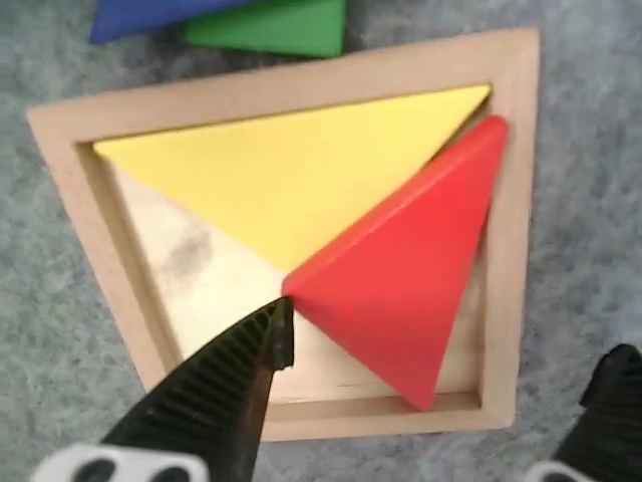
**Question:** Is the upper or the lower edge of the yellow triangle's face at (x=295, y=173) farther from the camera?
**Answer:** lower

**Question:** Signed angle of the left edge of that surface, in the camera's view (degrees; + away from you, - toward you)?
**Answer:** 3

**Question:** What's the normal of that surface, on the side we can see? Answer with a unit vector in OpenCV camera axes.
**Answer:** [0.00, 0.48, -0.88]

